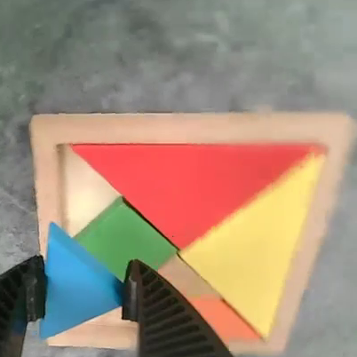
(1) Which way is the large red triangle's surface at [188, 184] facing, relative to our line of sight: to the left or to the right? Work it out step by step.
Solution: Normal (right, down, forward): x=0.19, y=0.38, z=-0.91
Result: Right
